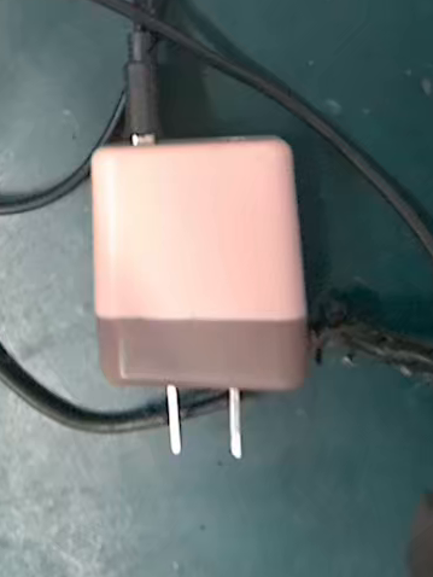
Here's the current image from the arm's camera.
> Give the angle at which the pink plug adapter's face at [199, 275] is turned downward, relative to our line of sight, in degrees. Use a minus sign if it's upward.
11
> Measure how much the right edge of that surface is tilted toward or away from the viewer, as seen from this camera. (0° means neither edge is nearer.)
Away by 2°
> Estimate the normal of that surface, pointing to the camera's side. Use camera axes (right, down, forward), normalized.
[0.06, 0.21, -0.98]
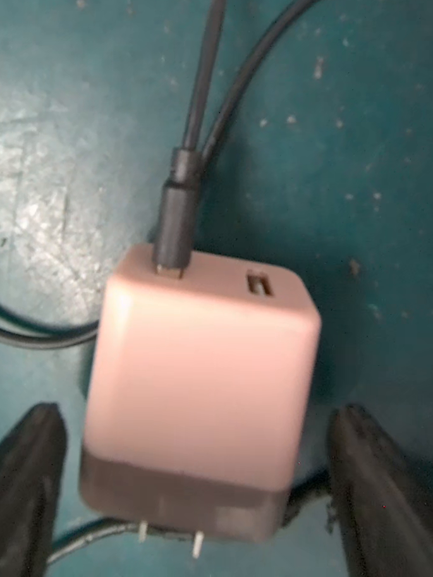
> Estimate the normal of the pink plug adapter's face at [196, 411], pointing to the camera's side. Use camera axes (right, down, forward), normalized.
[0.02, 0.31, -0.95]
